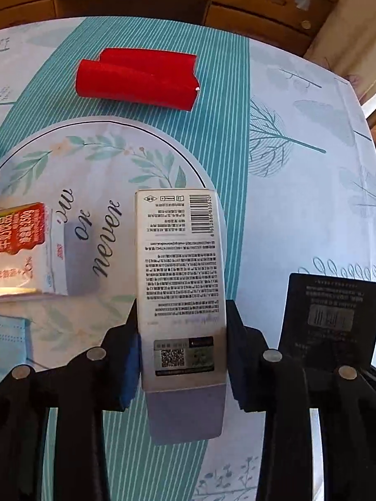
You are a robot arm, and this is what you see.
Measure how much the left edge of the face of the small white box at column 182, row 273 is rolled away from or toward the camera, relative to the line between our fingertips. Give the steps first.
Normal (right, down, forward): x=0.15, y=-0.17, z=-0.97
Line between the fingertips: x=1.00, y=0.01, z=0.04
Result: Toward the camera by 6 degrees.

